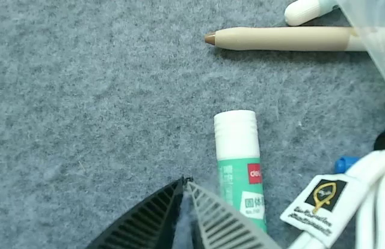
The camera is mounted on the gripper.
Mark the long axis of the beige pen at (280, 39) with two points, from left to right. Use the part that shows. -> (204, 39) and (368, 40)
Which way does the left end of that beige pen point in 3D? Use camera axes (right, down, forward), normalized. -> x=-0.98, y=-0.06, z=0.19
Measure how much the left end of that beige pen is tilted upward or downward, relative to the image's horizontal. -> 0 degrees.
